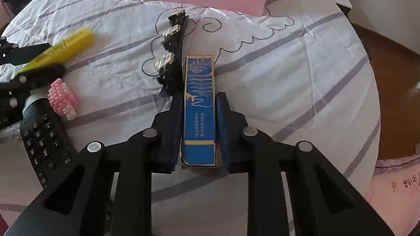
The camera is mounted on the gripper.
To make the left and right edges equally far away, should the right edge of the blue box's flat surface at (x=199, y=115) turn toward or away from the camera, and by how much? Turn it 1° toward the camera
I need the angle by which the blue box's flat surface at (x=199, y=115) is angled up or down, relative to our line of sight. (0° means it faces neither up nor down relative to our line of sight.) 21° up
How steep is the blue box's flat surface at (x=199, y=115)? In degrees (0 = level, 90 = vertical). 2°
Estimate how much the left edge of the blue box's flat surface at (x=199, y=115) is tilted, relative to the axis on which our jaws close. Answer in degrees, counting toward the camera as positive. 0
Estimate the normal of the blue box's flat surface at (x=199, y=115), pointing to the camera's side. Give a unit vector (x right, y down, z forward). (0.06, -0.34, -0.94)
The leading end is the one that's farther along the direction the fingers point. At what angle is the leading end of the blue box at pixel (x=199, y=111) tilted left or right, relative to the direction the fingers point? 0°
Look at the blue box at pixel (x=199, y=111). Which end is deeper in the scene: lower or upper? The upper end
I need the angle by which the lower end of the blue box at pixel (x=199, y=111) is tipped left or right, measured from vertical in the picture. 0°
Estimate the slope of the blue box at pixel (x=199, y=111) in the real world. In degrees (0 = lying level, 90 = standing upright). 0°
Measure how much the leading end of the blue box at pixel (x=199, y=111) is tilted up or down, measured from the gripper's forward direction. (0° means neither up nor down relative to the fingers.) 35° up
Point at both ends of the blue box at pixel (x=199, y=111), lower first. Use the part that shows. (x=199, y=167) and (x=199, y=55)
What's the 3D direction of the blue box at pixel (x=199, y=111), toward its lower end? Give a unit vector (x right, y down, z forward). (0.03, 0.94, -0.34)
